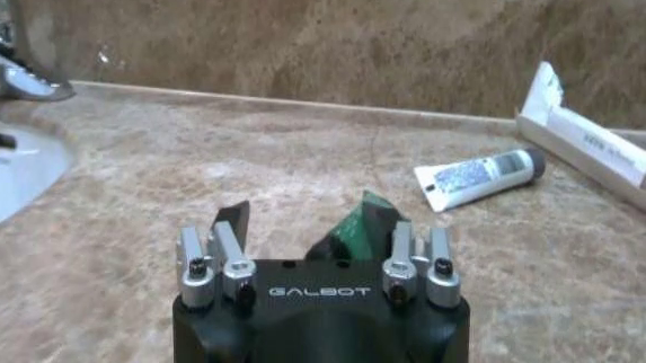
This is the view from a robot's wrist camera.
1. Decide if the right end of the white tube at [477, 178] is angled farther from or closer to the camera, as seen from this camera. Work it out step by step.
Ends: right [544, 160]; left [418, 194]
Axis, left to right (right, down, forward): [0.94, -0.17, 0.28]
Result: farther from the camera
